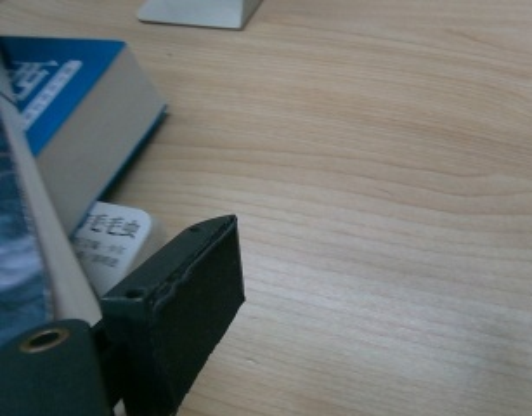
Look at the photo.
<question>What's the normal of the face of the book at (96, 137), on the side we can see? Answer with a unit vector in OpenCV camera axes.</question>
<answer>x=0.91, y=0.15, z=-0.40</answer>
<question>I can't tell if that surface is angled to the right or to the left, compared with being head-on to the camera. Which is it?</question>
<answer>right</answer>
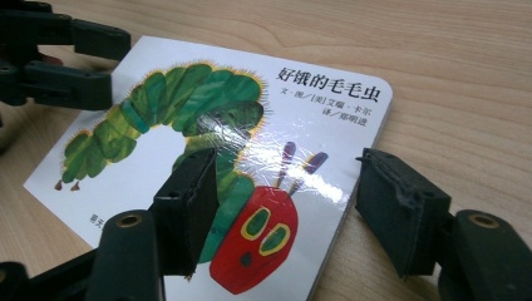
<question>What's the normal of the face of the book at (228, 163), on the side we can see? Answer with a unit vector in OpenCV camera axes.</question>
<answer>x=-0.31, y=-0.43, z=-0.85</answer>
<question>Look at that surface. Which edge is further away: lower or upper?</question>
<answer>upper</answer>
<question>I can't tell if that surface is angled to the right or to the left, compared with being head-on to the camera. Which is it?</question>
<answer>left</answer>
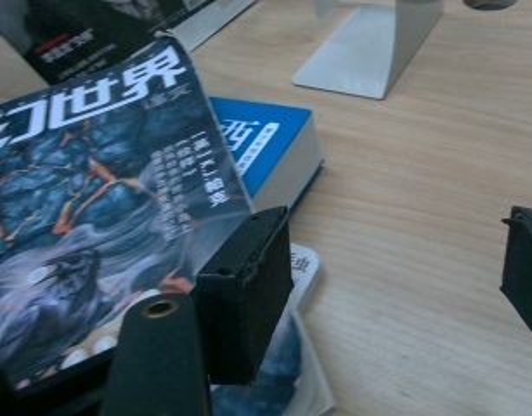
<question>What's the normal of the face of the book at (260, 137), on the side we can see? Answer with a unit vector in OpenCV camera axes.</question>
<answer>x=-0.32, y=-0.61, z=-0.72</answer>
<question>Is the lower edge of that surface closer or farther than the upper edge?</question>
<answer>closer</answer>
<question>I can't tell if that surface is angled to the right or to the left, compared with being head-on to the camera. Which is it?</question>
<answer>left</answer>
